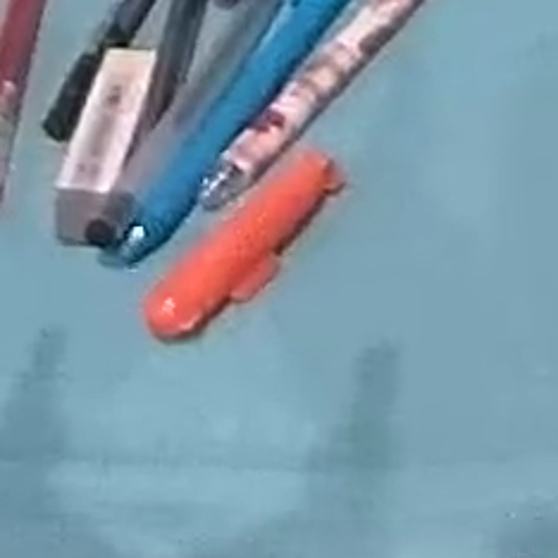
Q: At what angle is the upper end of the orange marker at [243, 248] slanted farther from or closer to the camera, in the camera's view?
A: 21 deg farther
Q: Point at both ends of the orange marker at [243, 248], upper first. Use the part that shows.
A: [330, 157] and [155, 335]
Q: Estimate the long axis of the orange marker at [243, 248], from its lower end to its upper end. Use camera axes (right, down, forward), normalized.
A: (0.62, -0.70, 0.35)
